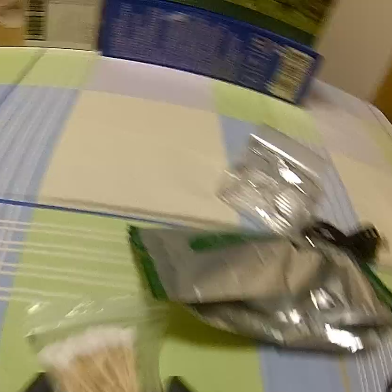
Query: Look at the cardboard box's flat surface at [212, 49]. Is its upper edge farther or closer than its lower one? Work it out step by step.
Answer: Normal (right, down, forward): (0.05, 0.66, -0.75)
Result: Closer.
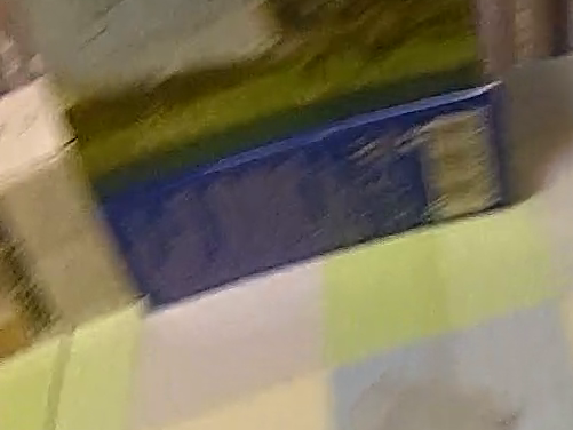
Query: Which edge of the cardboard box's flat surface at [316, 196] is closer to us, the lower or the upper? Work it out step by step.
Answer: Normal (right, down, forward): (-0.03, 0.56, -0.82)
Result: The upper edge.
